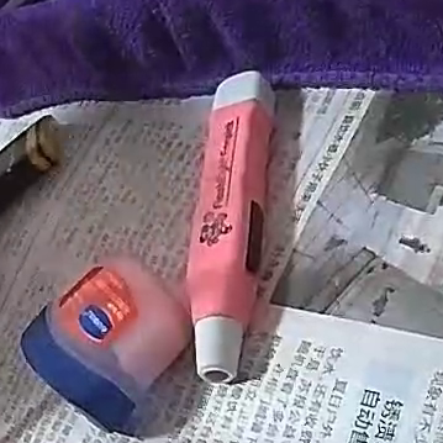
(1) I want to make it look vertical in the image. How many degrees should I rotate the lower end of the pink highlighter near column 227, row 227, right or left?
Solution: Turn it 5° right.
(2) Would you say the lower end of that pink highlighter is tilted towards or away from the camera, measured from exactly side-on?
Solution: Towards.
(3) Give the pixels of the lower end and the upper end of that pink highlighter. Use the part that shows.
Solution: column 219, row 383 and column 246, row 71
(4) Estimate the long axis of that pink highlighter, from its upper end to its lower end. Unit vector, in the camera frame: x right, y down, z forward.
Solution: x=-0.08, y=0.80, z=-0.60
